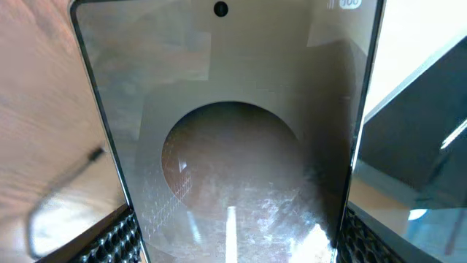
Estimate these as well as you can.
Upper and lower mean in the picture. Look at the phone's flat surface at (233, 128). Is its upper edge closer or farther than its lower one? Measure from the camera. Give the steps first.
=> Normal (right, down, forward): x=-0.06, y=0.41, z=-0.91
Result: Closer.
